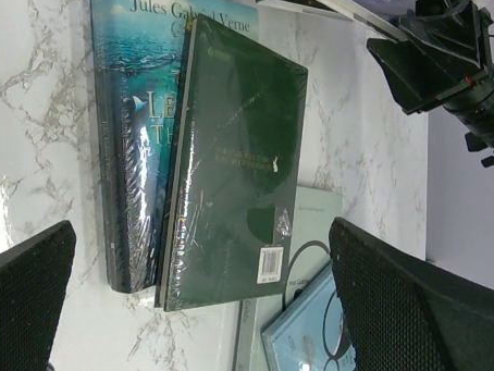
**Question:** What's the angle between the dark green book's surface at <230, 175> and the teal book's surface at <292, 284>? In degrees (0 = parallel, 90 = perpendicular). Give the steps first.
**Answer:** Normal (right, down, forward): (0.77, 0.08, -0.64)
Other normal: (0.76, 0.05, -0.65)
Result: 2°

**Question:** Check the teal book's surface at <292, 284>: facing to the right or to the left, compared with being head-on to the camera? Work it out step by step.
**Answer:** Normal (right, down, forward): (0.76, 0.05, -0.65)
Result: to the right

